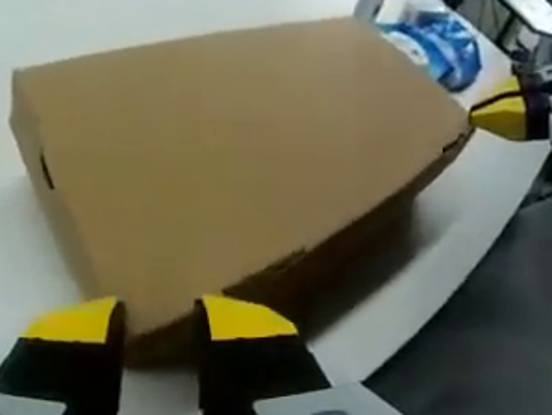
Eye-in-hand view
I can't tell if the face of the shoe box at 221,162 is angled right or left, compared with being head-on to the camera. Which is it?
right
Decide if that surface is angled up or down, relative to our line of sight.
up
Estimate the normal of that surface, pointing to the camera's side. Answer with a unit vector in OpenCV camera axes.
x=0.37, y=-0.54, z=-0.76
